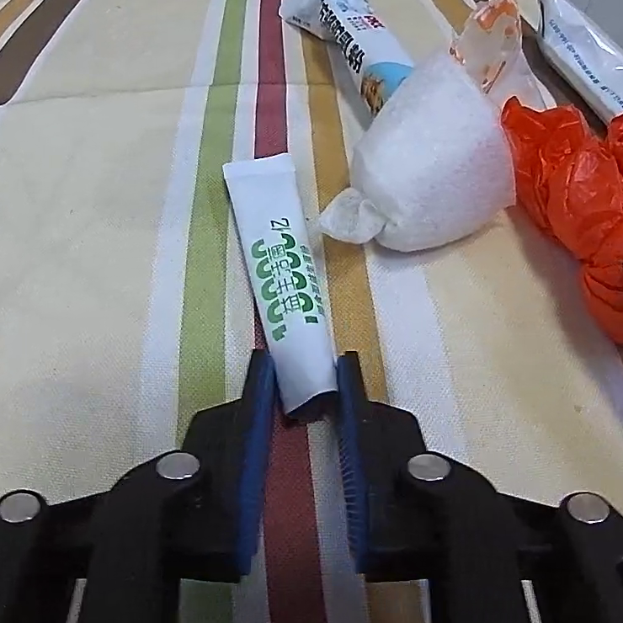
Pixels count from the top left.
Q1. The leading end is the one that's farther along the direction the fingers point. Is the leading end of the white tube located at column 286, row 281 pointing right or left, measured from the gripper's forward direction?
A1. Left

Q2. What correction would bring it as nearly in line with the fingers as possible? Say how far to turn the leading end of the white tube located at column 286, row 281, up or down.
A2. Turn it down by 34 degrees

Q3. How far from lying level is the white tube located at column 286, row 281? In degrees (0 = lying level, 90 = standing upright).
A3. 0 degrees

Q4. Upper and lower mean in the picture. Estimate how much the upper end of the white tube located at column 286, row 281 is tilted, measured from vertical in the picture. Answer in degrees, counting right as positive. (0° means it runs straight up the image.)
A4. -14

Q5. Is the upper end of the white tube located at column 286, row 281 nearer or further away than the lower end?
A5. Further away

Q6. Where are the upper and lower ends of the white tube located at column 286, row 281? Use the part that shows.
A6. column 256, row 156 and column 317, row 406

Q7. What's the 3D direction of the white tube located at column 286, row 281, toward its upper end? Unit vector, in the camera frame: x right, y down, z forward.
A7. (-0.22, -0.82, 0.52)

